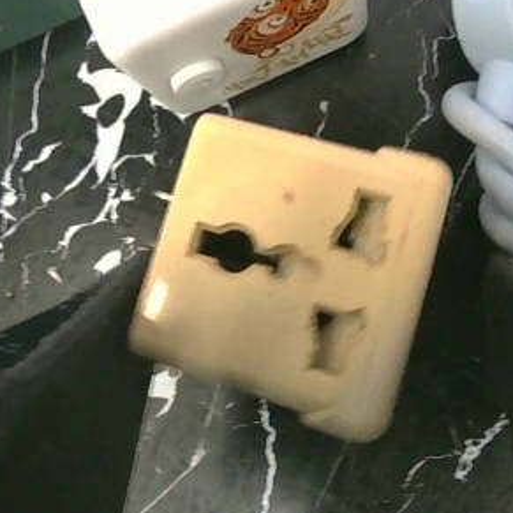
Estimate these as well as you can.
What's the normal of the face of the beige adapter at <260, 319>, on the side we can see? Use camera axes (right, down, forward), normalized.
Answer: [-0.22, -0.06, -0.97]
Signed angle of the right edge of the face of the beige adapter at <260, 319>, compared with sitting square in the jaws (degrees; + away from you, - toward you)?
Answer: -6
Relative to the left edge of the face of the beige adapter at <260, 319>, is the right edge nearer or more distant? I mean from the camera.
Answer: nearer
